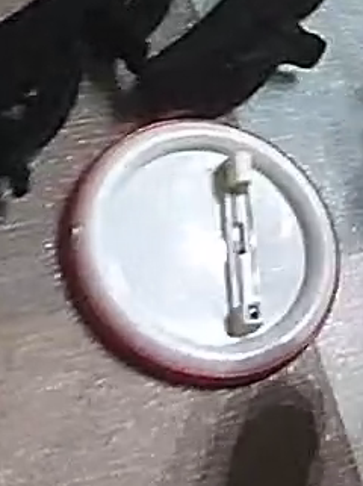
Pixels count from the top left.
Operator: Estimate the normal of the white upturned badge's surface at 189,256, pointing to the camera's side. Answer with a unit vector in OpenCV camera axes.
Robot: (0.30, -0.39, -0.87)
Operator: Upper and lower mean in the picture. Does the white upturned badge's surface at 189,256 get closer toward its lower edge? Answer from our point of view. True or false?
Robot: True.
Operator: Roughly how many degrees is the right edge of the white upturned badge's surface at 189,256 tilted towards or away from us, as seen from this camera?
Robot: 19° away.
